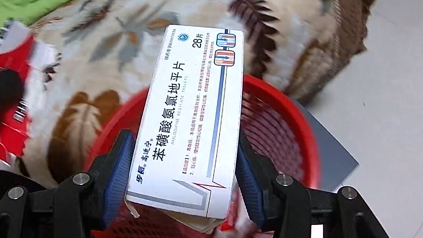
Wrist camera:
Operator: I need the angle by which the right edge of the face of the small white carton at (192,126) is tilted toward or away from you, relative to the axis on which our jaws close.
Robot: toward me by 7°
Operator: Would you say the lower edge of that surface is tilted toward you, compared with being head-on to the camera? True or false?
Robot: true
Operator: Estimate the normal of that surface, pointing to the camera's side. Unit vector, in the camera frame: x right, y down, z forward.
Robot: x=0.00, y=-0.35, z=-0.93
